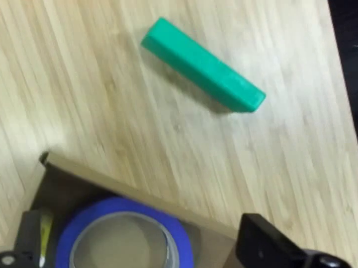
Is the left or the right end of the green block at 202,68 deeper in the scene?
the right end
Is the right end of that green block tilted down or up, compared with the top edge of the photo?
down
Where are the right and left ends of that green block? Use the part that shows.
256,109 and 150,28
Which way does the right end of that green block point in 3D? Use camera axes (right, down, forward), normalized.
(0.76, 0.58, 0.29)
